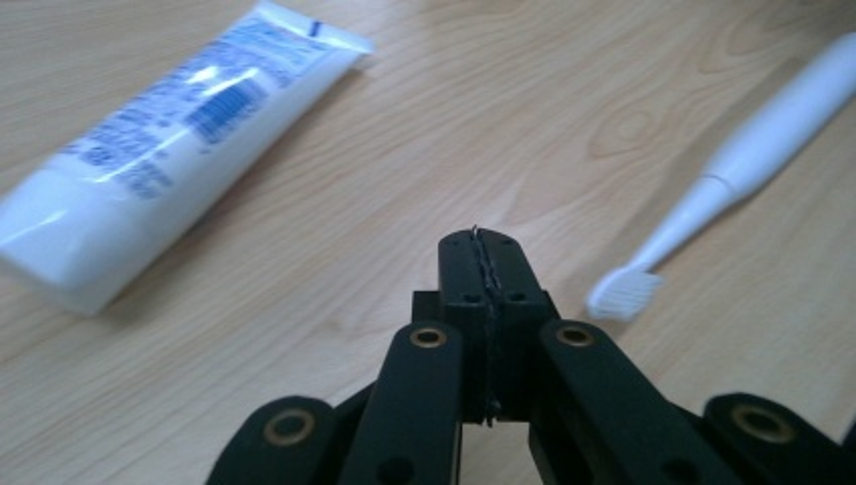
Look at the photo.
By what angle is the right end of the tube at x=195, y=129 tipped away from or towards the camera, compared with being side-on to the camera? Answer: 38 deg away
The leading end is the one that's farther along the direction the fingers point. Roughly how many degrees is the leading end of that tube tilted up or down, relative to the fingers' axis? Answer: 32 deg up
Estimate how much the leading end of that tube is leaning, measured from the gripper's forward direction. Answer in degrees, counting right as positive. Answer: 23
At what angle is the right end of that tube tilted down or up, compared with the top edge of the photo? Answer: 40 deg up
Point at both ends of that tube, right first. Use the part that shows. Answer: x=345, y=6 and x=16, y=277
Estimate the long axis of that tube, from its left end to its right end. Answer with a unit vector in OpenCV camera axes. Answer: x=0.35, y=-0.71, z=0.61
